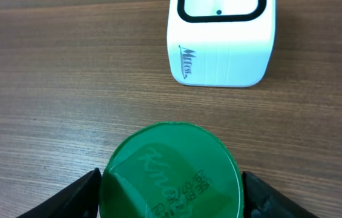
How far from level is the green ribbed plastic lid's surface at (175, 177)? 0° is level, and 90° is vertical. 10 degrees
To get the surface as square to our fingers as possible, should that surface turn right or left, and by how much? turn it right by 8 degrees
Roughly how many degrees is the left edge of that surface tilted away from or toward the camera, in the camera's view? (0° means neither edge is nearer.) away from the camera by 5 degrees
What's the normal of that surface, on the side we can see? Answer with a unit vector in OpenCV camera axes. (-0.10, -0.34, -0.93)
